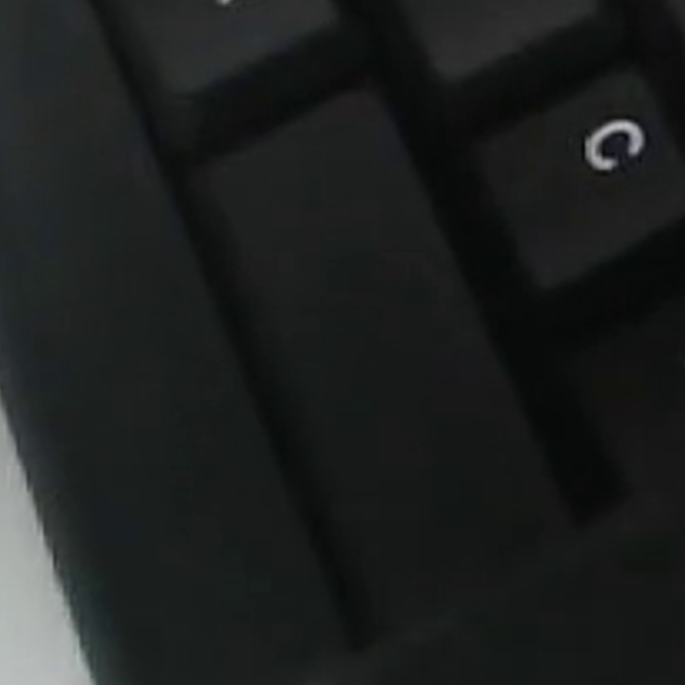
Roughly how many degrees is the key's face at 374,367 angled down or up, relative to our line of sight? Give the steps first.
Normal (right, down, forward): (-0.39, -0.07, -0.92)
Result: Up by 3 degrees

